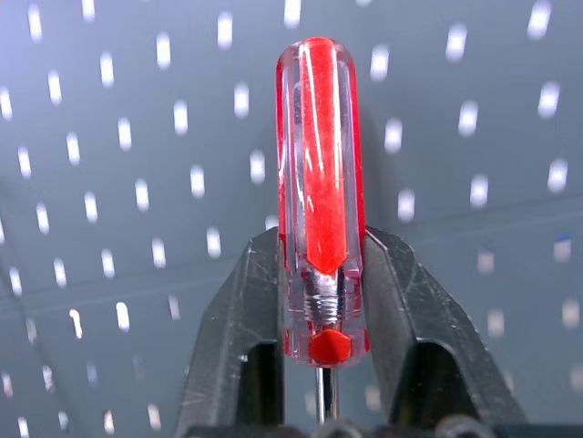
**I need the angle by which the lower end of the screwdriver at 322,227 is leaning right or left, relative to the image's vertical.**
2 degrees right.

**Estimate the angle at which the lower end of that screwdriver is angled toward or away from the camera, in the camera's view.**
1 degree toward.

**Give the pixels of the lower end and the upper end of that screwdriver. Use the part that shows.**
328,422 and 315,37

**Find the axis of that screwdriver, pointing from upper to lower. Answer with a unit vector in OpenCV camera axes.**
[0.03, 1.00, -0.05]

